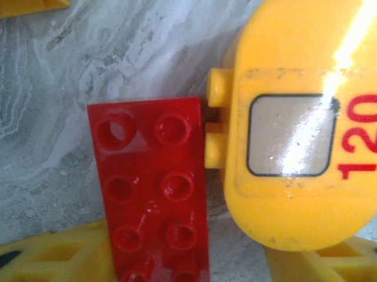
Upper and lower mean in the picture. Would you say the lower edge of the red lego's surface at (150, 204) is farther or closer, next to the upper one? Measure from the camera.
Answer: farther
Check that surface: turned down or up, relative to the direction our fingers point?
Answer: up
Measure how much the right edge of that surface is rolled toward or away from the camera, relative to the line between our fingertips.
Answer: 1 deg away from the camera
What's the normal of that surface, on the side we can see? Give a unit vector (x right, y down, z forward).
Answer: x=0.00, y=0.22, z=-0.97
